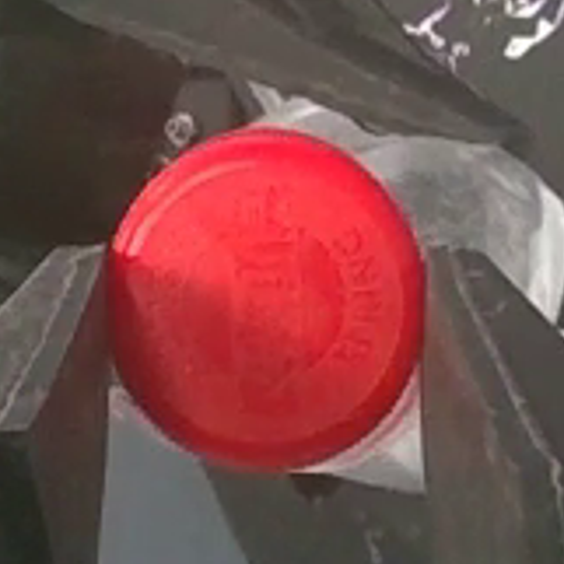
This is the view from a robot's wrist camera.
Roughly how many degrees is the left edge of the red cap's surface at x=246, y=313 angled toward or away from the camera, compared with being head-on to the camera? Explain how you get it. Normal (right, down, forward): [-0.01, 0.03, -1.00]
Result: Away by 2 degrees
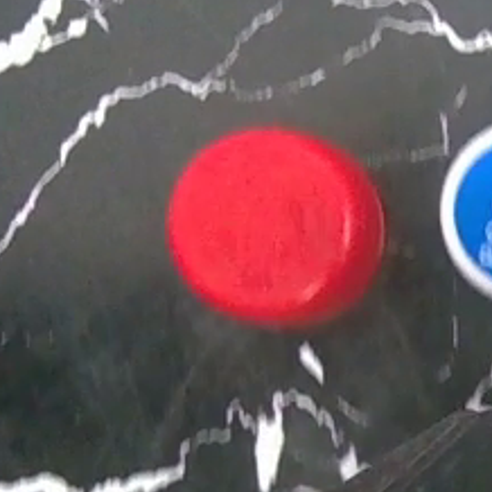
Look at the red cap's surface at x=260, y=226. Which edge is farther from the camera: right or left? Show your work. Normal (right, down, forward): [-0.36, -0.10, -0.93]
Result: Left
